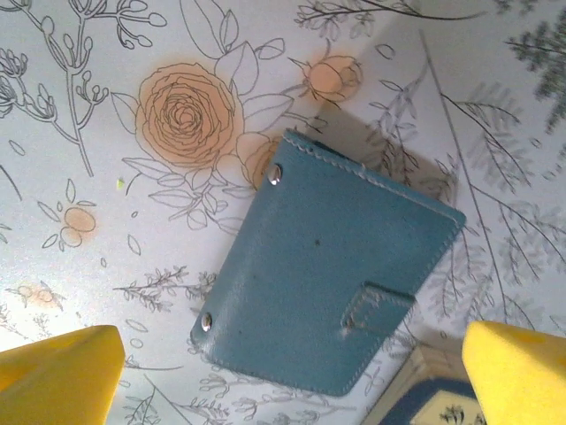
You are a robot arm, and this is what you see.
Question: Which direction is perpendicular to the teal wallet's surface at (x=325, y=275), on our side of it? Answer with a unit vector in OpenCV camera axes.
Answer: (0.07, 0.37, -0.93)

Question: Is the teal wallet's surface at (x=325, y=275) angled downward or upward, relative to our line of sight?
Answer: Down.

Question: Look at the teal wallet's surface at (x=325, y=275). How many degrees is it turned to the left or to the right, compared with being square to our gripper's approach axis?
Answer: 5° right.

